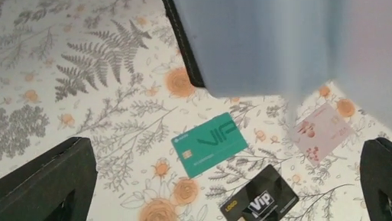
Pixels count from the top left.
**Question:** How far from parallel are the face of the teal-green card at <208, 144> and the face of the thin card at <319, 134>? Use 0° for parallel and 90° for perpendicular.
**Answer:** 0°

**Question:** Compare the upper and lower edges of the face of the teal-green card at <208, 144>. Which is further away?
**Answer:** the upper edge

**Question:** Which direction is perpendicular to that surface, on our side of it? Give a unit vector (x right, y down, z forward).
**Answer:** (0.10, -0.40, -0.91)

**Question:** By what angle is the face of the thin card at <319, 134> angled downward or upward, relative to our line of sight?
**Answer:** upward by 22°

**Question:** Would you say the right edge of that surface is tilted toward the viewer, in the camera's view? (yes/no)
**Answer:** no

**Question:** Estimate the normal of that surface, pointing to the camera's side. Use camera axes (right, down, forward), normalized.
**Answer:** (0.10, -0.39, -0.91)

